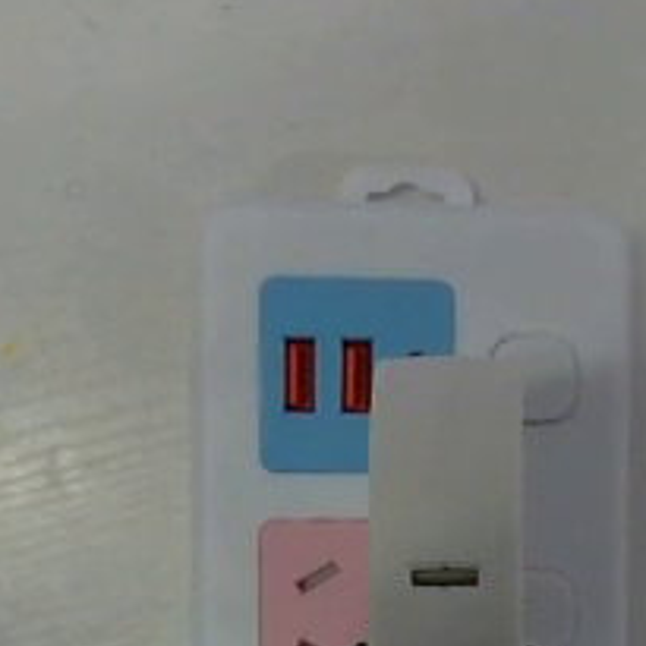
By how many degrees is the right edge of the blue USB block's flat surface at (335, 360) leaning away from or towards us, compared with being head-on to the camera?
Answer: Away by 1°
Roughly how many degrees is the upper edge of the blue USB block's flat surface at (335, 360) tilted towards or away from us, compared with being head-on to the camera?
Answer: Away by 5°
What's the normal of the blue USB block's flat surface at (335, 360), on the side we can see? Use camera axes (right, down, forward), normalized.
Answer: [0.01, -0.11, -0.99]
